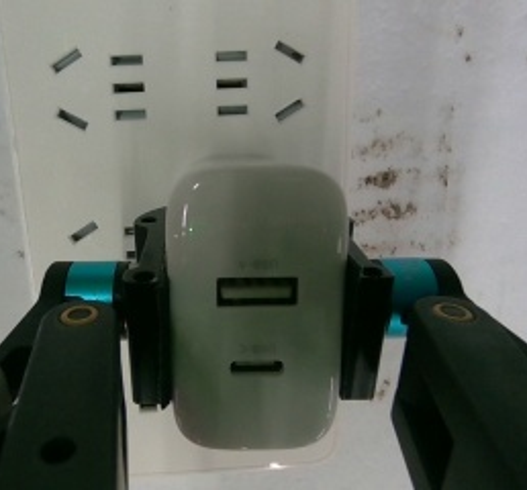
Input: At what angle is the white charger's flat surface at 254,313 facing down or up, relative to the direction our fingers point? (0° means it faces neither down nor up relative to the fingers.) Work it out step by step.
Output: Normal (right, down, forward): [0.14, 0.15, -0.98]
Fingers: [-0.15, -0.30, 0.94]
Result: 9 degrees up
